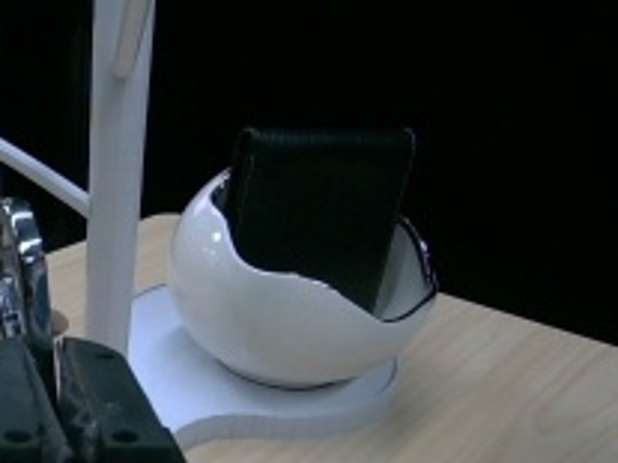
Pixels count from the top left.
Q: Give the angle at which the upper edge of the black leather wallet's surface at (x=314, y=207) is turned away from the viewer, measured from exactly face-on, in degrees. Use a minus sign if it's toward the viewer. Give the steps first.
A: Normal (right, down, forward): x=0.60, y=0.25, z=-0.76
Result: -16
